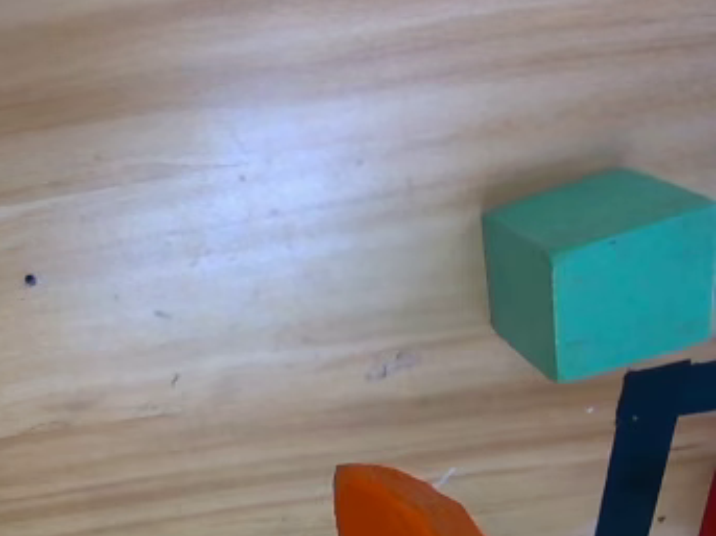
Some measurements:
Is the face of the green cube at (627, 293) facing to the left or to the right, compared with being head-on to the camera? Right.
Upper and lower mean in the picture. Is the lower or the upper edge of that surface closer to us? Upper.
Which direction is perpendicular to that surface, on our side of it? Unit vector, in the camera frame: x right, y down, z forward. (0.29, 0.31, -0.90)
